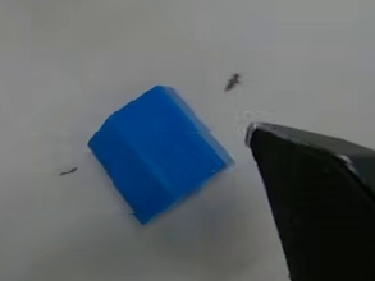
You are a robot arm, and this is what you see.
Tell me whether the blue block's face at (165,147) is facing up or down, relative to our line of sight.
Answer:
up
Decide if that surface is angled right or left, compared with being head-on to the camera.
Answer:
left
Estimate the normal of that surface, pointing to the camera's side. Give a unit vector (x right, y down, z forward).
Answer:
x=-0.13, y=-0.38, z=-0.91
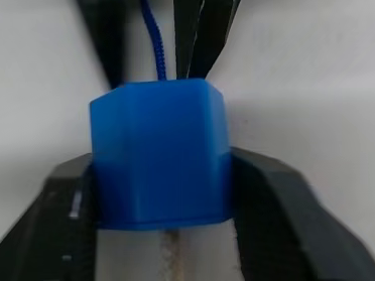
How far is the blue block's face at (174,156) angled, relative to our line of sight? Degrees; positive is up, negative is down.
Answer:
3
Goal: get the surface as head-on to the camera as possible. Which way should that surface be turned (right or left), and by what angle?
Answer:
turn it left by 8°
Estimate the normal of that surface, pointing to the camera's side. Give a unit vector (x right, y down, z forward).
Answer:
x=0.17, y=-0.10, z=-0.98
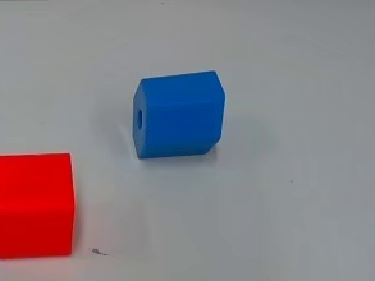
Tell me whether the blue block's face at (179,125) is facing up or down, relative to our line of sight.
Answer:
down
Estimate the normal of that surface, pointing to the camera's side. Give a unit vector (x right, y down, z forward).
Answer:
x=0.23, y=0.49, z=-0.84
